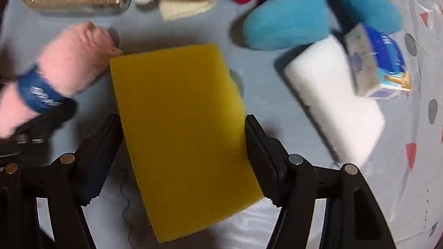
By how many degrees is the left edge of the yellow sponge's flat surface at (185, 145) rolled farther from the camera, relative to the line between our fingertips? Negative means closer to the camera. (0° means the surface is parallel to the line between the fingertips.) -8
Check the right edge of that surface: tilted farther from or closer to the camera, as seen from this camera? farther
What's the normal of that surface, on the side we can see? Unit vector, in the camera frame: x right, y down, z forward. [0.32, -0.12, -0.94]
